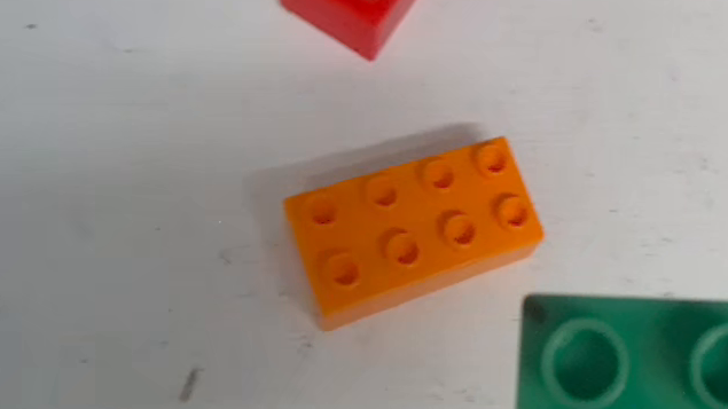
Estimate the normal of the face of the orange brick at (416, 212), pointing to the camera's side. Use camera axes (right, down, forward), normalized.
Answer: x=0.09, y=-0.35, z=-0.93
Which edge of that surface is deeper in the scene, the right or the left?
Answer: Right.
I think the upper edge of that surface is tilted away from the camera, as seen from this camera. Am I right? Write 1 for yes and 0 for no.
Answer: 1
